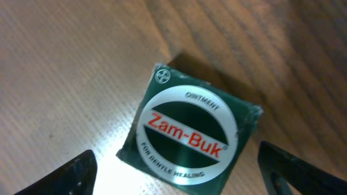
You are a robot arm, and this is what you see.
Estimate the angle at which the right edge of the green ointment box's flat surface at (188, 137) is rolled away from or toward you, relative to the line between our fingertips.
toward by 7 degrees

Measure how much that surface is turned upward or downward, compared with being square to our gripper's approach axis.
up by 22 degrees

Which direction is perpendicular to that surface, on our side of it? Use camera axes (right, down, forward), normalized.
(-0.13, 0.05, -0.99)

